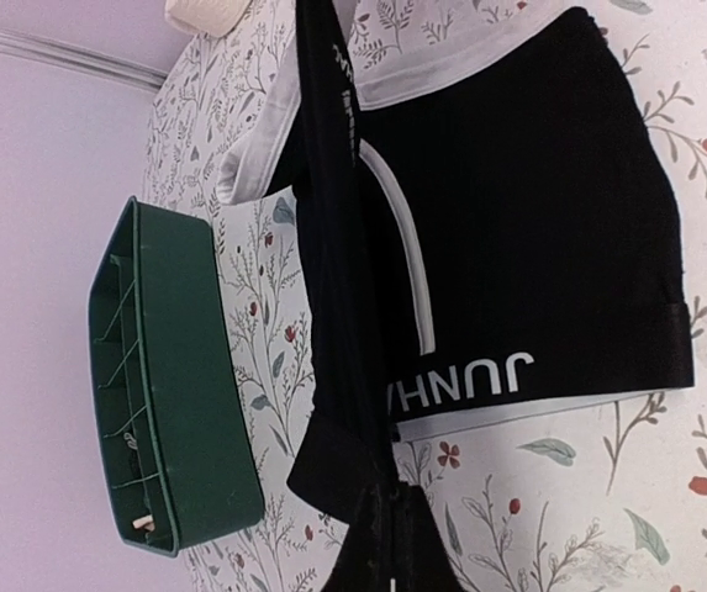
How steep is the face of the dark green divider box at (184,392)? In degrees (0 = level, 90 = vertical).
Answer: 83 deg.
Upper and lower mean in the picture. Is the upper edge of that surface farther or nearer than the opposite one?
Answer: Farther.
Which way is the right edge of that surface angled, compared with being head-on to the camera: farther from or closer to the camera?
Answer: Farther.
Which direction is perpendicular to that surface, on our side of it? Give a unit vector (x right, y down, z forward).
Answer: (0.74, -0.41, -0.53)
